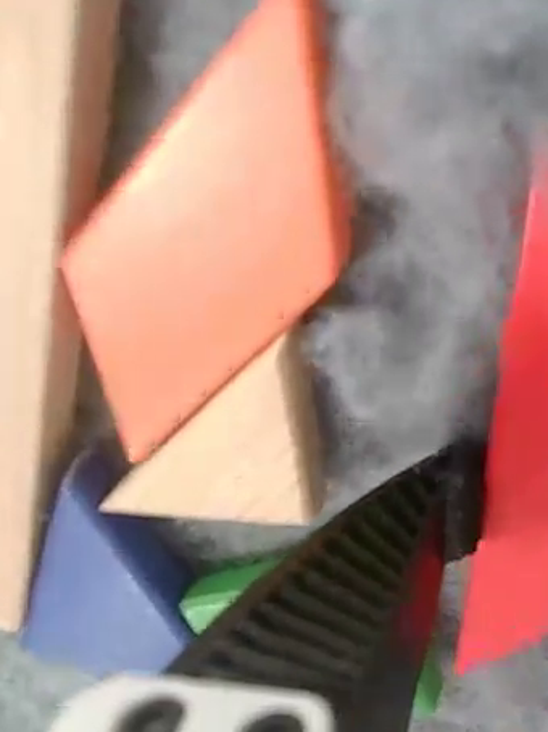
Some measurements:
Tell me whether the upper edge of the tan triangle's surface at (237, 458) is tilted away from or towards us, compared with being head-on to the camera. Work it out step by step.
Normal (right, down, forward): (-0.35, 0.51, -0.79)
Result: Towards
